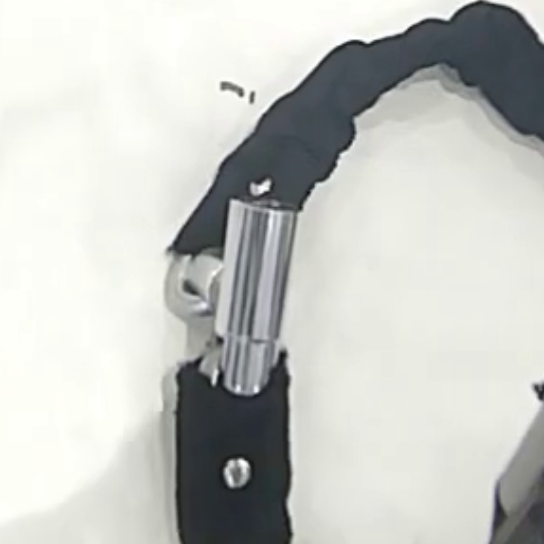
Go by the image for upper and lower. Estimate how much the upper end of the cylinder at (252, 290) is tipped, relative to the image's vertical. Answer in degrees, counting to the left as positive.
-5
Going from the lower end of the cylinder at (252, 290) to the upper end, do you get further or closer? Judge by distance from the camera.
closer
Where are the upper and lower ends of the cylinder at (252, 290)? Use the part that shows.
(261, 189) and (244, 396)
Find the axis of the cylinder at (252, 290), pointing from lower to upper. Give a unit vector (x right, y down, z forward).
[0.09, -0.98, -0.18]
